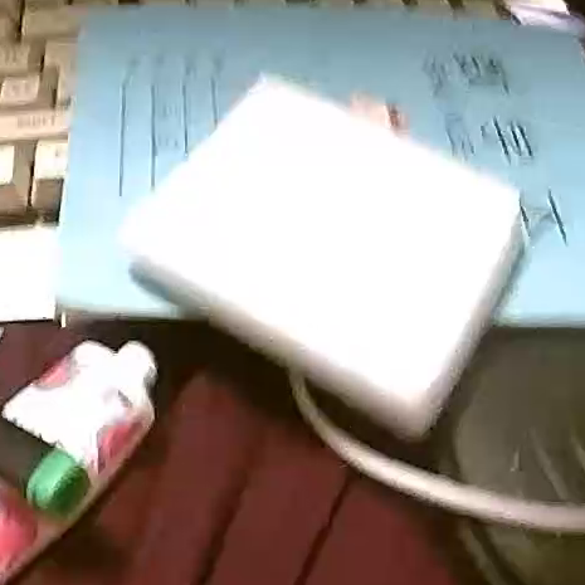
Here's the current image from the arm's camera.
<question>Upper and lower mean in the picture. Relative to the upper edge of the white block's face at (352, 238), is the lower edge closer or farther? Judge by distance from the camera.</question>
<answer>closer</answer>
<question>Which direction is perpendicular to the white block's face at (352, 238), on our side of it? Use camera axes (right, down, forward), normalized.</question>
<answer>x=0.03, y=-0.53, z=-0.85</answer>
